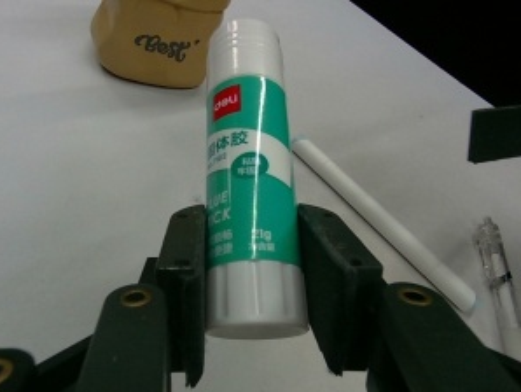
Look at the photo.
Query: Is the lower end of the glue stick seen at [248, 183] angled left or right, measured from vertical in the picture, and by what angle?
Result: Right by 2 deg.
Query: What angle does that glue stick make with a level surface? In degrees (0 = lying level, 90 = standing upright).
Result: 17 deg.
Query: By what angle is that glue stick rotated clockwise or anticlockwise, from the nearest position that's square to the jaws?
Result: 0 deg.
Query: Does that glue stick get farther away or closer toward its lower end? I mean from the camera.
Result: Closer.
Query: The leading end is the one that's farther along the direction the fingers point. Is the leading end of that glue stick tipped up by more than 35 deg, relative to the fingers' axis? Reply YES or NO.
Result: YES
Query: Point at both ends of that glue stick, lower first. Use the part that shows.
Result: [253, 338] and [243, 19]
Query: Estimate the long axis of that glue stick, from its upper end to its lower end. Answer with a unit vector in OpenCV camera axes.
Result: (0.04, 0.90, -0.43)
